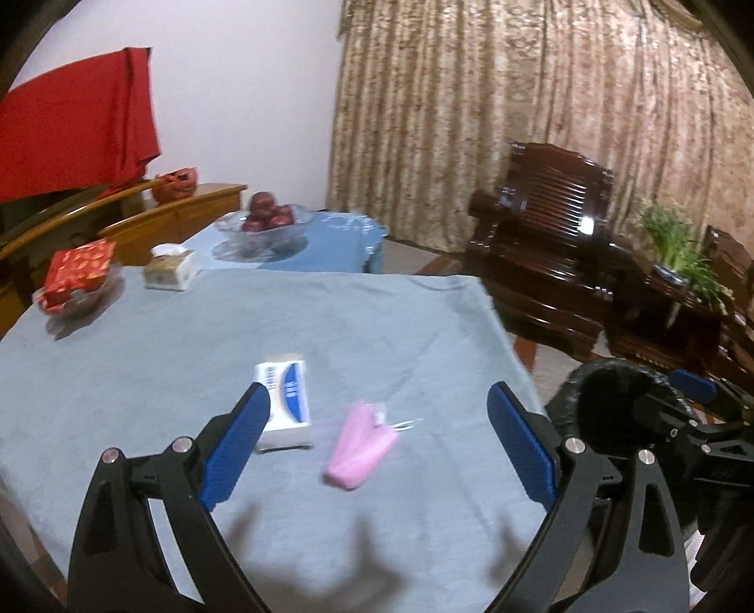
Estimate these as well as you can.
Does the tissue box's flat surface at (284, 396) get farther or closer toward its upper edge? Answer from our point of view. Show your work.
Normal (right, down, forward): [0.04, -0.89, -0.46]
Result: Farther
